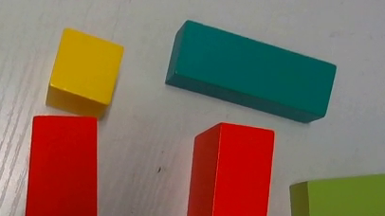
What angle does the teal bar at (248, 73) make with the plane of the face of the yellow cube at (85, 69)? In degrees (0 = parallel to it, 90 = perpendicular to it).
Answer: 0 degrees
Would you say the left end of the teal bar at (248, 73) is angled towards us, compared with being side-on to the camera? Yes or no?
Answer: Yes
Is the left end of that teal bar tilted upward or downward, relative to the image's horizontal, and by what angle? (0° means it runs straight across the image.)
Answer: 19 degrees up
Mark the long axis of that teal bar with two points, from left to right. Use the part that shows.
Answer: (171, 47) and (332, 102)
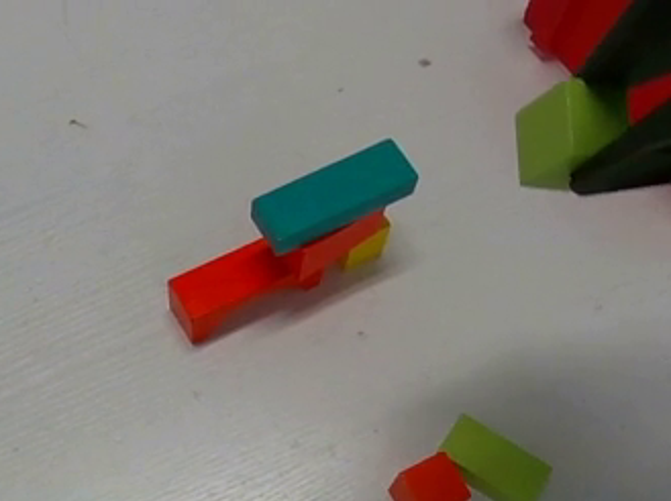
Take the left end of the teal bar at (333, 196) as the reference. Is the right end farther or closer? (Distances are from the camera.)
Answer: Farther
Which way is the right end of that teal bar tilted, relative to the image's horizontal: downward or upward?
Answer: Up
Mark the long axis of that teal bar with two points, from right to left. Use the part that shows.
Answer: (412, 160) and (258, 232)
